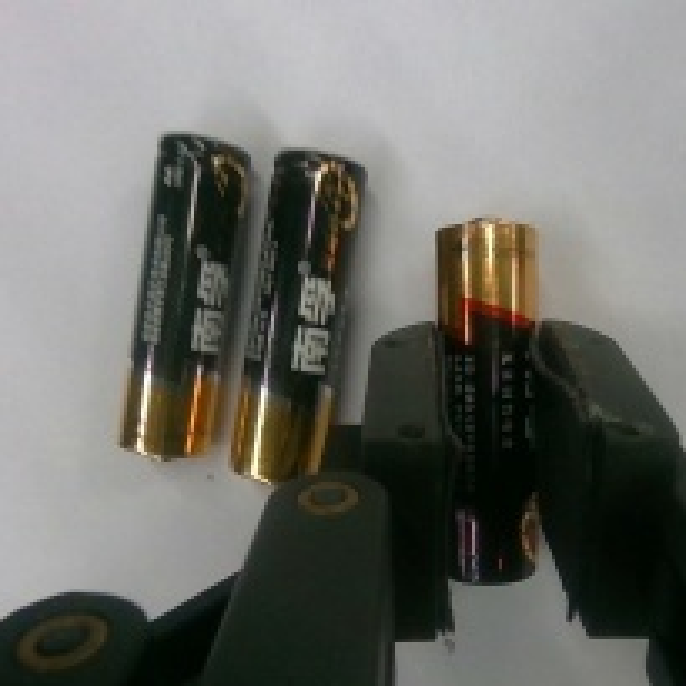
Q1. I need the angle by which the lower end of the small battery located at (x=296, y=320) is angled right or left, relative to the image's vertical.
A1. 8° left

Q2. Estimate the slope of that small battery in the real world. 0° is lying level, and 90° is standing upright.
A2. 2°

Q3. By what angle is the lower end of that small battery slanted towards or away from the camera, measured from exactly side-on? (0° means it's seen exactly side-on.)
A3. 3° away

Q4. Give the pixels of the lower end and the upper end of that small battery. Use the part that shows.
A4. (x=274, y=482) and (x=319, y=152)

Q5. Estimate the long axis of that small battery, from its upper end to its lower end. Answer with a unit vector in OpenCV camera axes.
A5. [-0.15, 0.99, 0.07]

